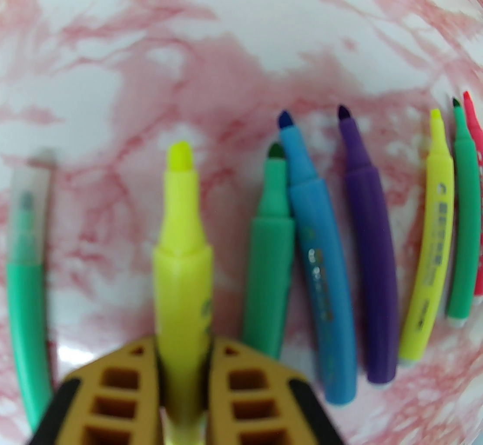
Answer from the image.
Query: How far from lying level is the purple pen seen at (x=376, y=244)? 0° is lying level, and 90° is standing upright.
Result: 2 deg
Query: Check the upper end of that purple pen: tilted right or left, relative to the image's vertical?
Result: left
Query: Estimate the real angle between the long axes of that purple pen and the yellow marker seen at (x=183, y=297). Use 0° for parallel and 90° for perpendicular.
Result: 16 deg
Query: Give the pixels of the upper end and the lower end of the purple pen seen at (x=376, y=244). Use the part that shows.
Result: (x=338, y=105) and (x=380, y=385)
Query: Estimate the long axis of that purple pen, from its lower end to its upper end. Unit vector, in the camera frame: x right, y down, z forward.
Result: (-0.23, -0.97, -0.01)
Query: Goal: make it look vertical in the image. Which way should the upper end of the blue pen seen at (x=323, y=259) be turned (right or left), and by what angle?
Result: turn it 12 deg right
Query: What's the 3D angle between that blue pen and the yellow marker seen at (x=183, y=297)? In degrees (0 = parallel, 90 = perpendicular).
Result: 18 deg
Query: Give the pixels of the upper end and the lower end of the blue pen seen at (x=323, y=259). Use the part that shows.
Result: (x=279, y=112) and (x=340, y=404)
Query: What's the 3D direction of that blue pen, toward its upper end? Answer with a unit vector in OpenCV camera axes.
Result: (-0.27, -0.96, -0.03)
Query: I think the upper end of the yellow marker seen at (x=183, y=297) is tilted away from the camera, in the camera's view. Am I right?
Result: no
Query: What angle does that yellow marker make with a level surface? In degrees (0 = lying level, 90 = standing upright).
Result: 7 deg
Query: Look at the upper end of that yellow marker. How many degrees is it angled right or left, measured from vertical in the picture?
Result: 1 deg left
